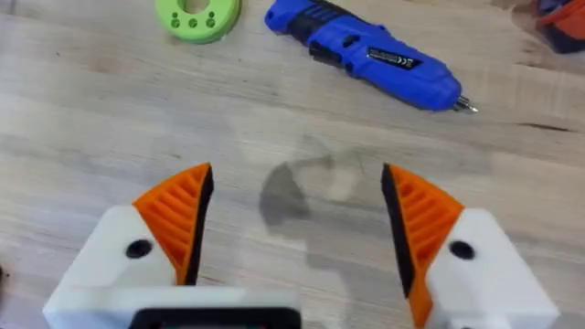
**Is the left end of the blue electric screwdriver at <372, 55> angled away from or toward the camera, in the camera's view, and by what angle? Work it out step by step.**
Ends: left <270, 3>; right <478, 109>
Axis, right to left (right, down, forward): x=-0.86, y=-0.49, z=0.13
Result: Away by 5°

